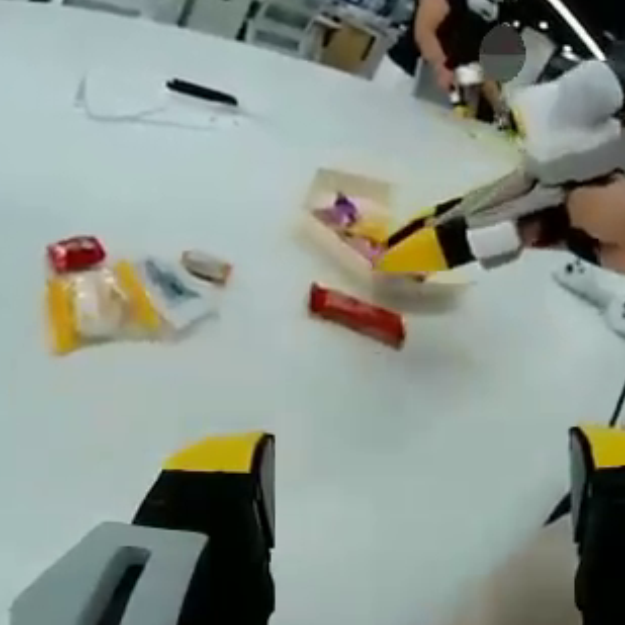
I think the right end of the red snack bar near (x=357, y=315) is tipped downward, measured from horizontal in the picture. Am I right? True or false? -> True.
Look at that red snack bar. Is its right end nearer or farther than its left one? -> Farther.
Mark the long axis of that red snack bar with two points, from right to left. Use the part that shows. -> (x=407, y=334) and (x=307, y=295)
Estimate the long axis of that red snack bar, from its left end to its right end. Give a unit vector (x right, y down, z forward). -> x=0.92, y=0.36, z=0.14
